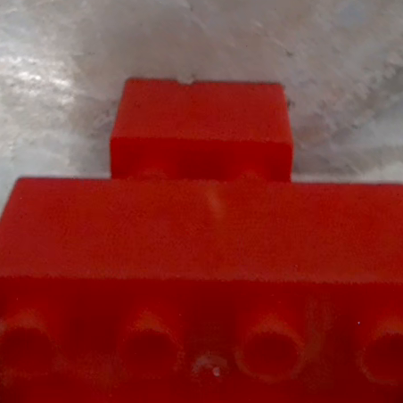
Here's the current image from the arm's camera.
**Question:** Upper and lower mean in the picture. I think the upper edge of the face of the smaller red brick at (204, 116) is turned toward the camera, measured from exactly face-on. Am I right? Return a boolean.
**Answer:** False

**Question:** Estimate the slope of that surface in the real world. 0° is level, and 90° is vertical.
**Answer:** 85 degrees

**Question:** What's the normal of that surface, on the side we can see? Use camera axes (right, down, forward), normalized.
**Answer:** (0.02, -0.73, -0.68)

